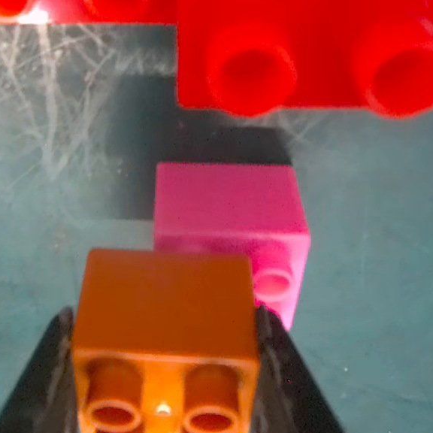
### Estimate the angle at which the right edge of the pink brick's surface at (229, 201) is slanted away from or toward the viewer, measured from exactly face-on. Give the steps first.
Normal (right, down, forward): x=0.07, y=-0.66, z=-0.74
Result: 7° away

